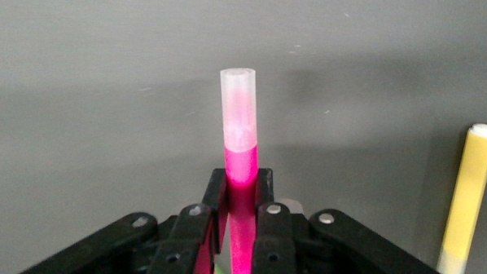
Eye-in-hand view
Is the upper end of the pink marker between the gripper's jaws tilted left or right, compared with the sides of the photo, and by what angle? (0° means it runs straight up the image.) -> 1° left
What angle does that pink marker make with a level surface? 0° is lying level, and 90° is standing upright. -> 3°
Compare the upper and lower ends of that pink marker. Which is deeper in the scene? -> lower
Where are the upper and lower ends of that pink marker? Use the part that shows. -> (x=239, y=68) and (x=243, y=273)
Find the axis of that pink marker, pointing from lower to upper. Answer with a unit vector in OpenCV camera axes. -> [-0.02, -0.93, -0.37]
